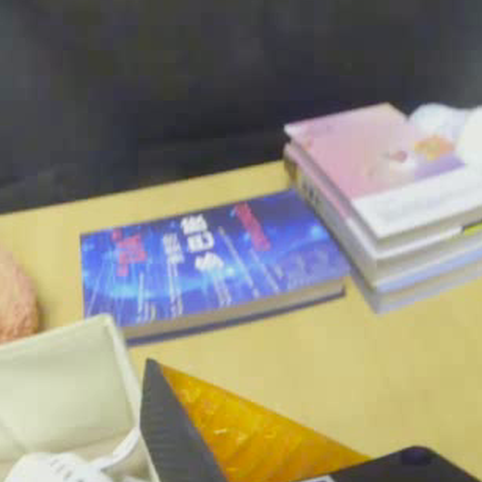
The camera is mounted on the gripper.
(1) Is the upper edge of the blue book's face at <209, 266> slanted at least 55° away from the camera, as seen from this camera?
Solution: Nope.
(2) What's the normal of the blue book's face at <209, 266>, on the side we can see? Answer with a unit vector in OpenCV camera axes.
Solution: x=-0.04, y=-0.75, z=-0.66
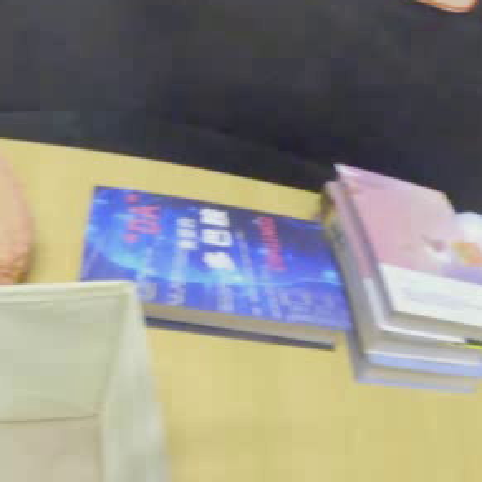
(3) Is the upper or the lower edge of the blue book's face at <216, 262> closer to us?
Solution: Lower.
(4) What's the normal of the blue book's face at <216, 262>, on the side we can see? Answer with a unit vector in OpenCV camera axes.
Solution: x=0.29, y=-0.71, z=-0.64
